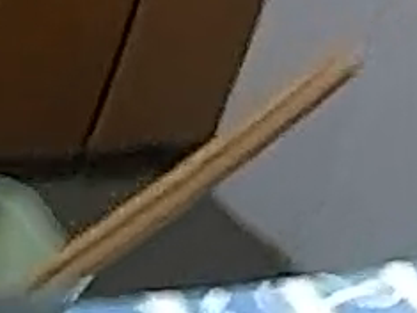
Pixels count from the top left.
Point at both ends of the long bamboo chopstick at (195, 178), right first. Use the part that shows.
(355, 53) and (27, 293)
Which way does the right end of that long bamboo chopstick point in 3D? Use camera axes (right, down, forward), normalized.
[0.76, -0.53, -0.38]
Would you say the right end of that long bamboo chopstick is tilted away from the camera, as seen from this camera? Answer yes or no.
no
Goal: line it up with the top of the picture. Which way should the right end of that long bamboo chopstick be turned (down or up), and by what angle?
turn it 36 degrees down
